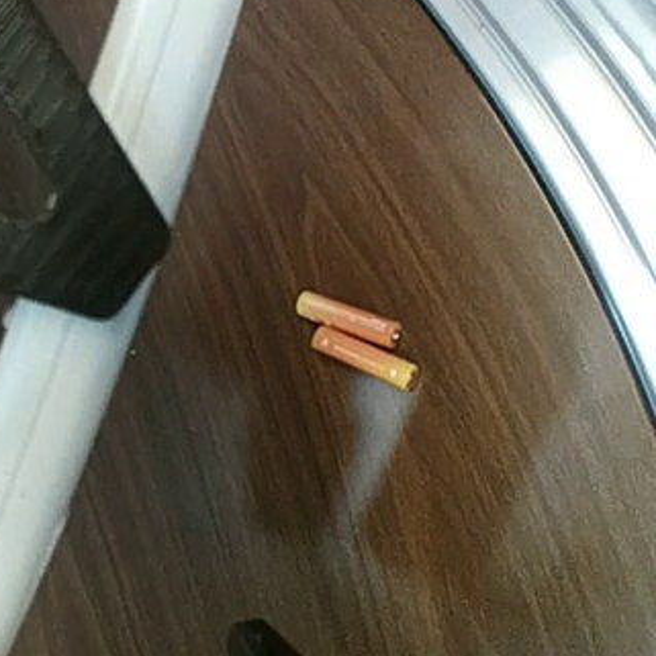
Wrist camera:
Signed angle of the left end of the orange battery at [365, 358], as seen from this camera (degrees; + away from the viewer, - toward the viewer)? 19
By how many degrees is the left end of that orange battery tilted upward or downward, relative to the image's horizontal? 24 deg up
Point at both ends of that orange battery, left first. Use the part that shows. [314, 335] and [417, 380]
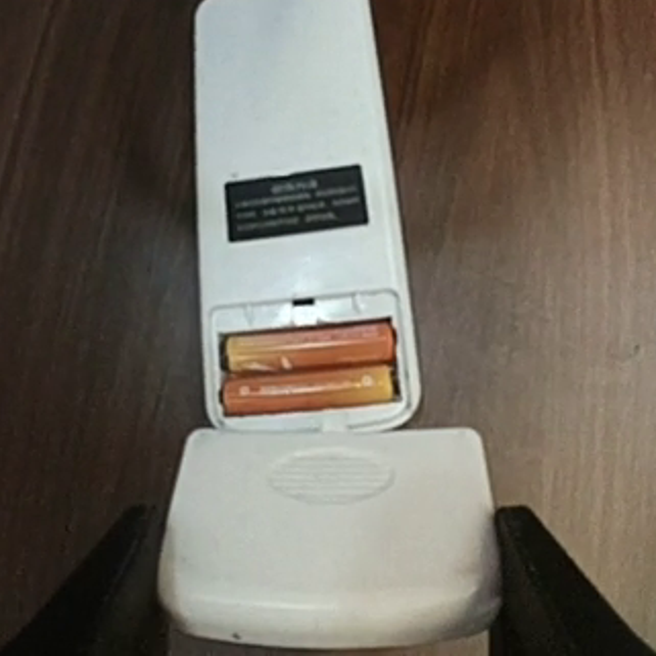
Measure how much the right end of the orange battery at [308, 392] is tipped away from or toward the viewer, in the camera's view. 2 deg toward
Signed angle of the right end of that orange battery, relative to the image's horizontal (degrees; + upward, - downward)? 7
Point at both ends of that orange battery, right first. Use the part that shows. [393, 381] and [222, 401]
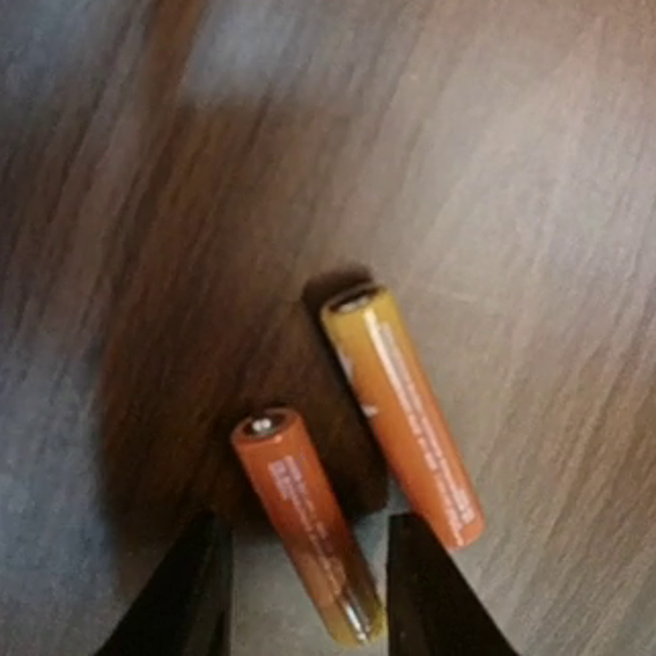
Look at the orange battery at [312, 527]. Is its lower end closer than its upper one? no
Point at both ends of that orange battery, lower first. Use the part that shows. [370, 640] and [258, 413]
